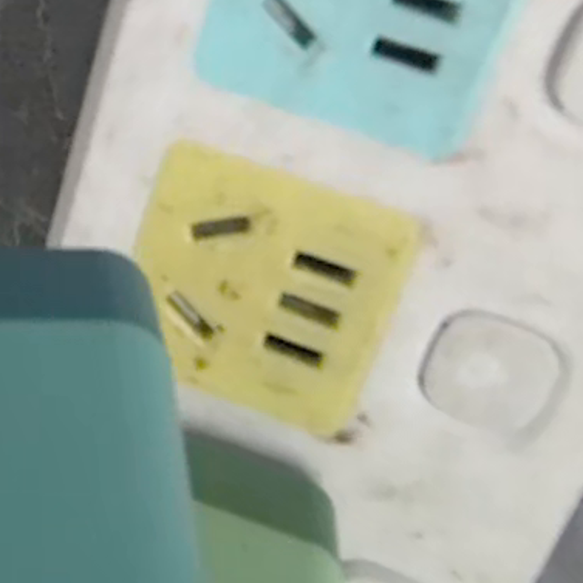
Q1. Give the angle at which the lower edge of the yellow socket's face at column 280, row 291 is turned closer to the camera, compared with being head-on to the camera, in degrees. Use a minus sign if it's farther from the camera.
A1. -31

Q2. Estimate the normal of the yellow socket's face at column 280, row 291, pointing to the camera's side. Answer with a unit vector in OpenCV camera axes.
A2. [-0.02, 0.52, -0.85]

